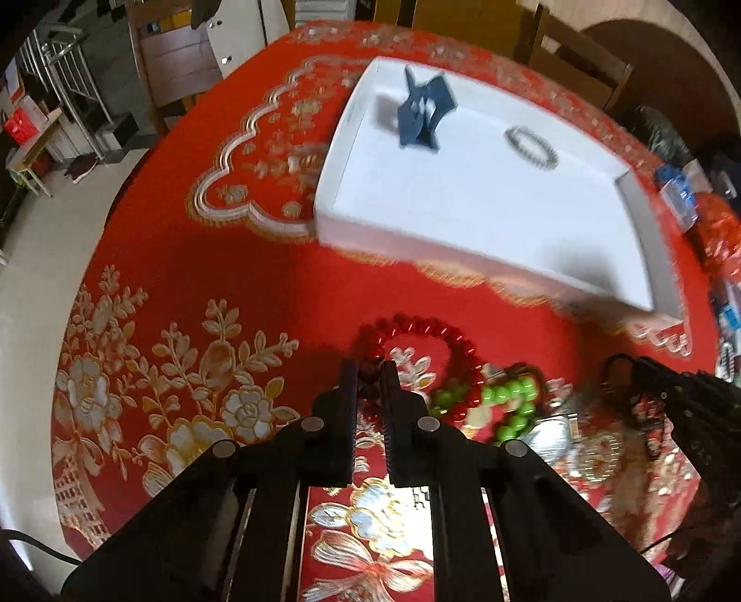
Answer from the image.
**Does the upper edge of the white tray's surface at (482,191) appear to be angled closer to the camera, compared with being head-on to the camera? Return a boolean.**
False

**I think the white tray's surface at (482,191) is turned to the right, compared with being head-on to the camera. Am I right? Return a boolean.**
True

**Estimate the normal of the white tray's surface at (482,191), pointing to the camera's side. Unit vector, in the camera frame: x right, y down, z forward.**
x=0.11, y=-0.33, z=-0.94

